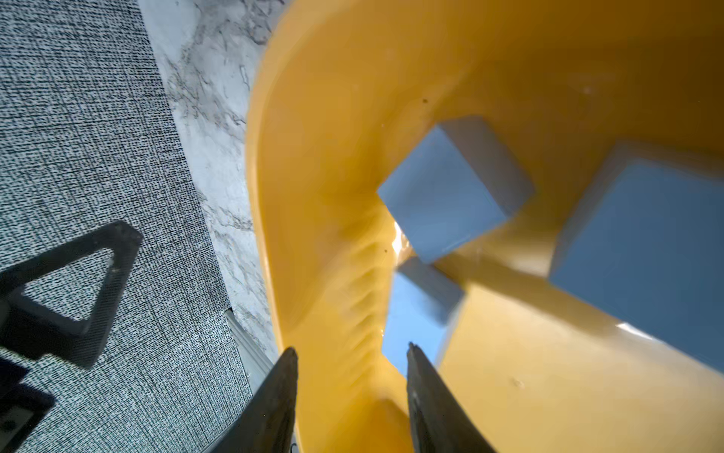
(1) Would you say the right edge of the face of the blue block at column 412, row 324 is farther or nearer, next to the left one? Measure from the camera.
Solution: nearer
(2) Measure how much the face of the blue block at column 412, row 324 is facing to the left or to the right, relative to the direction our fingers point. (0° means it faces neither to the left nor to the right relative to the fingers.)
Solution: left by 43°
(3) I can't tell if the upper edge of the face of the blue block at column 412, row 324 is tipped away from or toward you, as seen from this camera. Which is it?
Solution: toward
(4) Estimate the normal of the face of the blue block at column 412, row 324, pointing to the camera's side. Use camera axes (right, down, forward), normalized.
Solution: x=-0.67, y=0.31, z=-0.67
